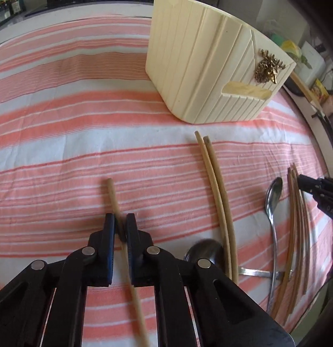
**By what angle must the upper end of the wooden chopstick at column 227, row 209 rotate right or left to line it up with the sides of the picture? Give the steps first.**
Ends: upper column 205, row 136; lower column 234, row 285
Result: turn it 11 deg right

